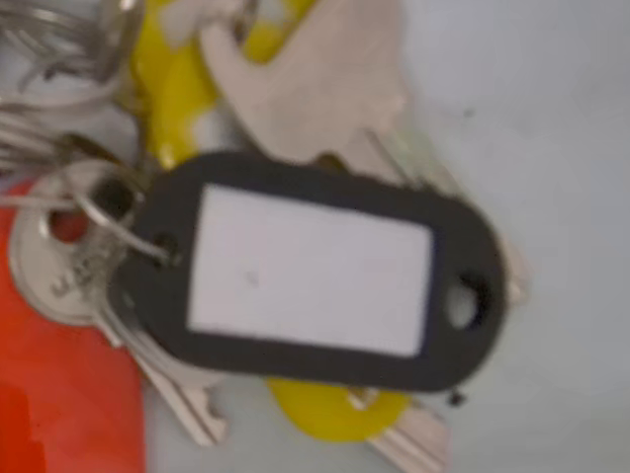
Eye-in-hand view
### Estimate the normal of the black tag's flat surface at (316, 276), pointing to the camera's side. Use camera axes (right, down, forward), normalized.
x=0.53, y=-0.06, z=-0.85

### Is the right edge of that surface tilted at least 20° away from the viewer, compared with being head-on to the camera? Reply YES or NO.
YES

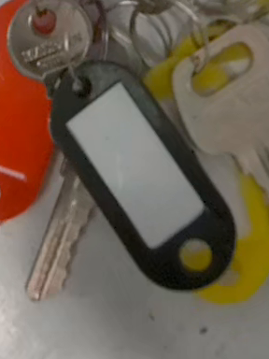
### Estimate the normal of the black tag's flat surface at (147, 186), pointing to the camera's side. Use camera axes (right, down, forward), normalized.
x=0.00, y=0.10, z=-0.99

